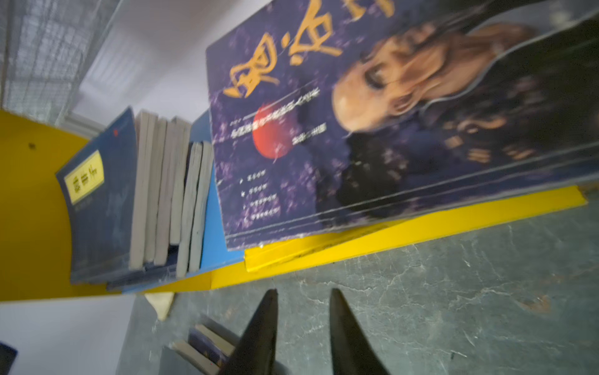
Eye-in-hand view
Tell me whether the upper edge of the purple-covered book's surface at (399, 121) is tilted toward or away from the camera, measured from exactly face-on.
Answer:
away from the camera
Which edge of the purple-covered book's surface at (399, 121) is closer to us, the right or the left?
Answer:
the right edge
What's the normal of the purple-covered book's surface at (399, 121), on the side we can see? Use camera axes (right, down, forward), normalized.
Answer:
[-0.54, -0.15, -0.83]
